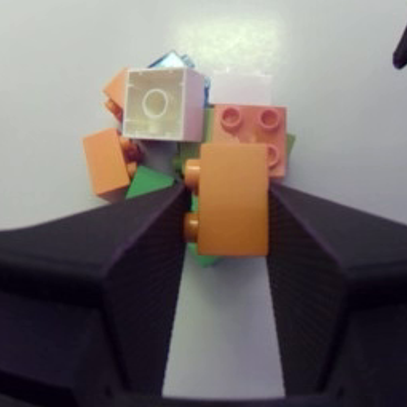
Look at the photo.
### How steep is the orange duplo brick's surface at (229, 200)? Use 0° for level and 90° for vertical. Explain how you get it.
Normal (right, down, forward): x=-0.05, y=-0.03, z=-1.00
Up: x=-0.11, y=-0.14, z=-0.98
Result: 7 deg

